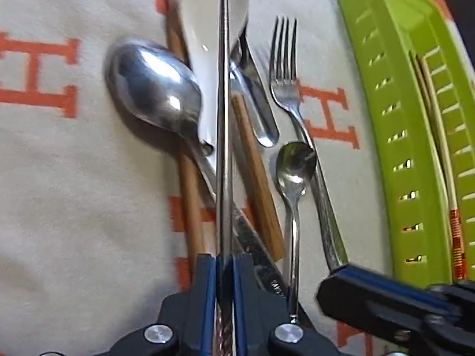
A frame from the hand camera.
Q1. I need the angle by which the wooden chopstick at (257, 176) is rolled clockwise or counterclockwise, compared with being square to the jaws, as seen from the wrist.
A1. counterclockwise by 14°

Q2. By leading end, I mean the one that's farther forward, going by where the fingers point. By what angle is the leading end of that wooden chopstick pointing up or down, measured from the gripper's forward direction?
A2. up by 69°

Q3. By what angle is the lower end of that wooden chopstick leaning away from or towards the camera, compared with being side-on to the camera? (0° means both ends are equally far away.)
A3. towards by 3°

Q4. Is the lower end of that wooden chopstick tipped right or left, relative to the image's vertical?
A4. right

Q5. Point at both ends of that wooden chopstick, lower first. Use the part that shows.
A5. (276, 261) and (236, 92)

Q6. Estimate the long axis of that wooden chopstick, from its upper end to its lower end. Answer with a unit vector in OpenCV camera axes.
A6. x=0.23, y=0.97, z=-0.06

